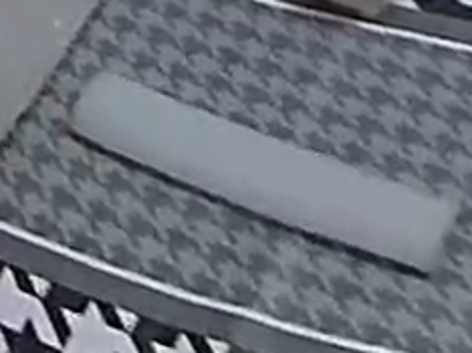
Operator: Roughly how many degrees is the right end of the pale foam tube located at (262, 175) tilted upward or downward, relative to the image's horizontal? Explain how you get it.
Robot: Ends: right (451, 242); left (77, 95)
Result: 21° down
